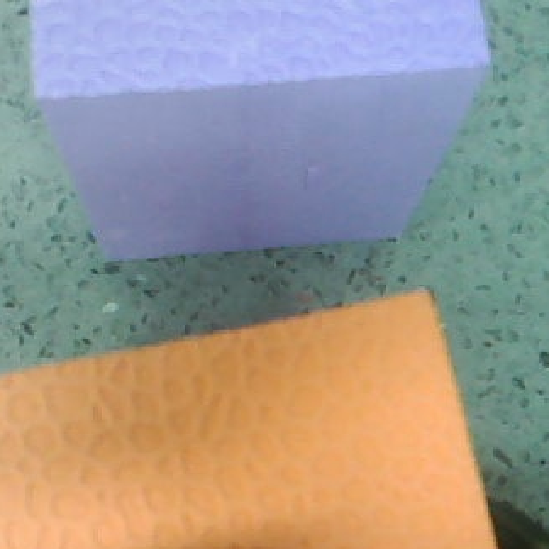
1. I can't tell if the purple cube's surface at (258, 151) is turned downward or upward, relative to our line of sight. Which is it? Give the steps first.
Normal (right, down, forward): x=0.09, y=0.95, z=-0.31
Result: down
